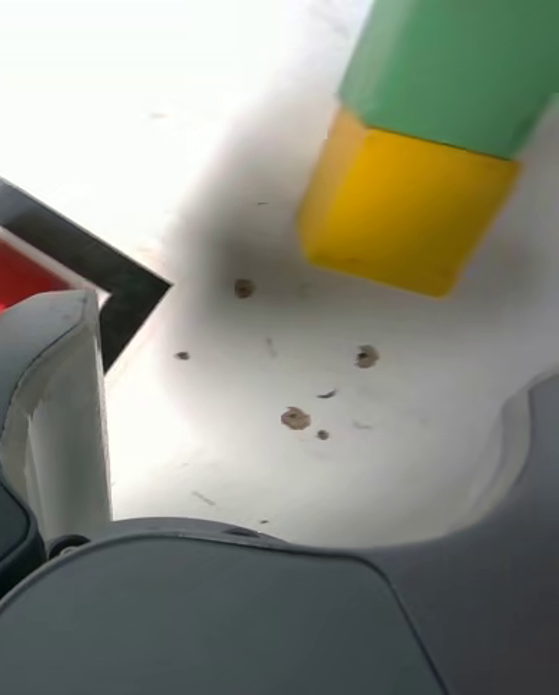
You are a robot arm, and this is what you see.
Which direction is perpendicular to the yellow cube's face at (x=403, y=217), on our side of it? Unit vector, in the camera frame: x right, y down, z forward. (0.05, 0.51, -0.86)
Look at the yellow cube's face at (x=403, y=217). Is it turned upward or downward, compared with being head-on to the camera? down
